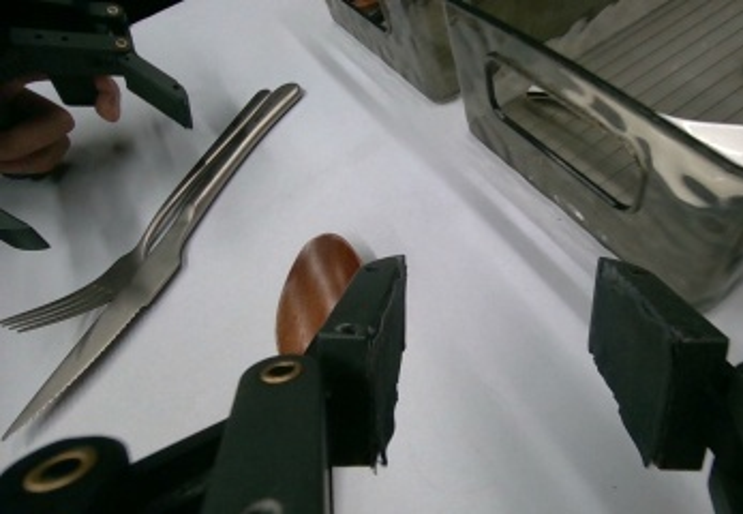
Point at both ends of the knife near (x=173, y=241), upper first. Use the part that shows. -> (x=292, y=81) and (x=22, y=443)
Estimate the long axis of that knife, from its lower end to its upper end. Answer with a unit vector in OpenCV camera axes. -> [0.39, -0.82, 0.42]
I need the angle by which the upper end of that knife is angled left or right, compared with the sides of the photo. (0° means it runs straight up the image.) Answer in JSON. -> {"direction": "right", "degrees": 37}
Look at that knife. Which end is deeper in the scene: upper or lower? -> Upper.
